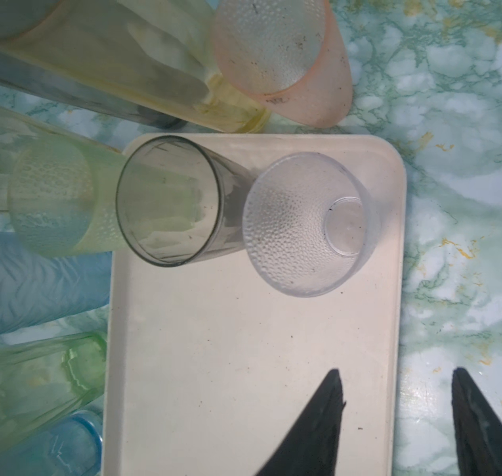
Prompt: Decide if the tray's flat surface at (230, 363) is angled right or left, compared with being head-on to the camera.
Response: Left.

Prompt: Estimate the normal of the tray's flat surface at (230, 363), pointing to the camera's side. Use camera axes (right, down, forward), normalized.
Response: [-0.60, 0.01, -0.80]

